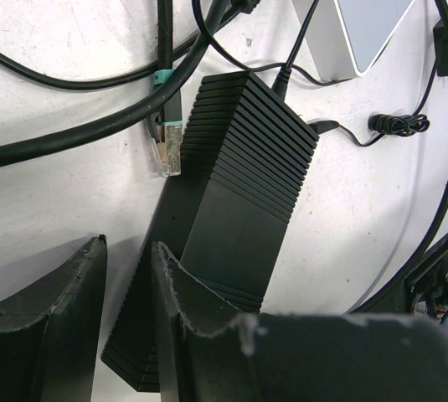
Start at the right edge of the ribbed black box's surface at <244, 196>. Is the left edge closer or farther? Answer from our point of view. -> Closer
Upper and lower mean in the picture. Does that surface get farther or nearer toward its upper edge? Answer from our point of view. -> Nearer
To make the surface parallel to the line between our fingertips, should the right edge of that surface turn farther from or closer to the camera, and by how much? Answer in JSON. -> {"turn": "closer", "degrees": 34}
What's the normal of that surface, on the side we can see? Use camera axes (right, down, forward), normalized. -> [0.73, 0.12, -0.68]
